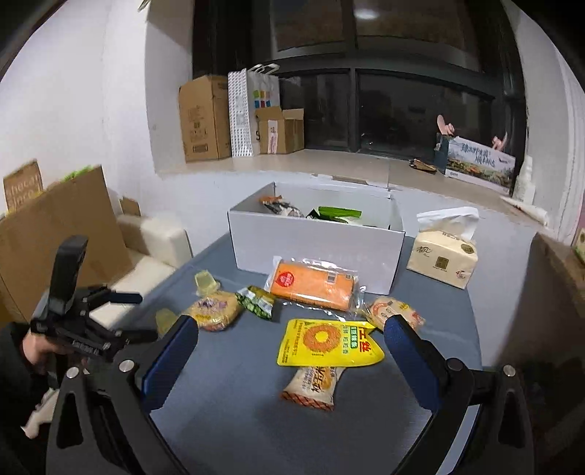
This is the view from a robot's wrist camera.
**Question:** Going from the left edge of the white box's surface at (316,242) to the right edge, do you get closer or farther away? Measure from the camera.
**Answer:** Closer.

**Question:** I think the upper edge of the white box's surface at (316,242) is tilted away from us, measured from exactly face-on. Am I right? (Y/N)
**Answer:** N

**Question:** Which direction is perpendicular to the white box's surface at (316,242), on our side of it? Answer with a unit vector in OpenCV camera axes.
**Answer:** [-0.31, 0.47, -0.83]

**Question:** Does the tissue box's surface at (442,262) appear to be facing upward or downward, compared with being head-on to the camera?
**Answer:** Downward.

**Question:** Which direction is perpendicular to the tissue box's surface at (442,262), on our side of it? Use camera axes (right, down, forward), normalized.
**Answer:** [-0.61, 0.39, -0.69]

